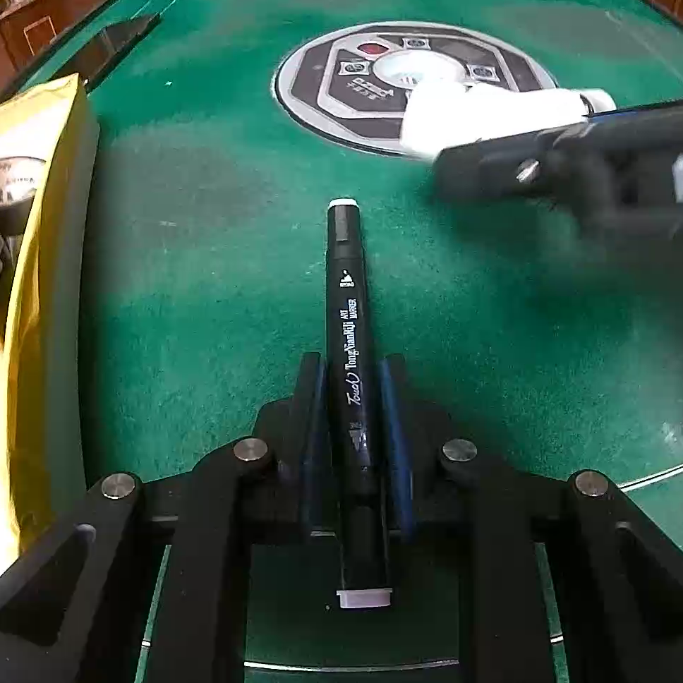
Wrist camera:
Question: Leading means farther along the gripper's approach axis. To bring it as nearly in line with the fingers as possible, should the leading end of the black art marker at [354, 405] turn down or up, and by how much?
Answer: Turn it down by 33°.

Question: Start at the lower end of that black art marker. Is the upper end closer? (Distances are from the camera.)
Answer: No.

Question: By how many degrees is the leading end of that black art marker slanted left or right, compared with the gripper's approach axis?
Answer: Left by 4°.

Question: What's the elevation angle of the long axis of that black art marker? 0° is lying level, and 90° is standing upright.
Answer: 2°.

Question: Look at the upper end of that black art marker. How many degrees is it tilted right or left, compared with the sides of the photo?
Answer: Left by 4°.

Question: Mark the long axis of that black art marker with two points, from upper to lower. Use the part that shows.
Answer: [340, 199] and [368, 608]

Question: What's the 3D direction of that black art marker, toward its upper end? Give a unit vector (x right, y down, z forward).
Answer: [-0.05, -0.87, 0.49]

